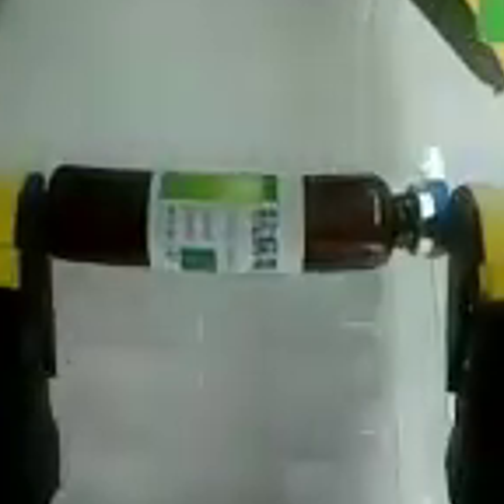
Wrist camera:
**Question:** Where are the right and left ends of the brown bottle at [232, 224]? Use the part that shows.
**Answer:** [425, 221] and [40, 208]

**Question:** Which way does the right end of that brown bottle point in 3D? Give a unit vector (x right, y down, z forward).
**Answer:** [1.00, 0.02, 0.08]

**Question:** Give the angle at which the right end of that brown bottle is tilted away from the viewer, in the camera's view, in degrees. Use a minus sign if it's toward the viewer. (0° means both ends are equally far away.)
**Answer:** 3

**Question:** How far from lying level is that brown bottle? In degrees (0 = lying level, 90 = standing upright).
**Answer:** 5 degrees

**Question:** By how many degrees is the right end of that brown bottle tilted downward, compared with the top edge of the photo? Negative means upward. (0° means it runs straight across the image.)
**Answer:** 2

